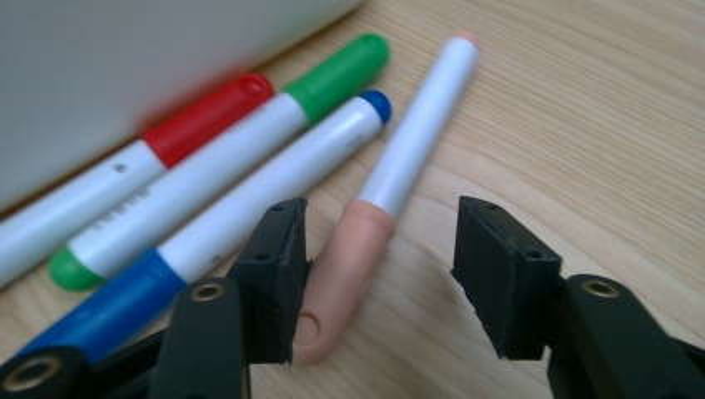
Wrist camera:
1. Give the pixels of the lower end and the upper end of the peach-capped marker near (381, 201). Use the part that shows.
(295, 363) and (470, 33)
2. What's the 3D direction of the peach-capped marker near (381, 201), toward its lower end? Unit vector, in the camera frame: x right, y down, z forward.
[-0.46, 0.80, -0.38]
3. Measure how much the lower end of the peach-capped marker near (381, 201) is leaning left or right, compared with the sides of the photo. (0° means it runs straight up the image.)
left by 28°
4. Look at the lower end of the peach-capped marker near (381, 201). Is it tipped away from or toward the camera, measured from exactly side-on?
toward
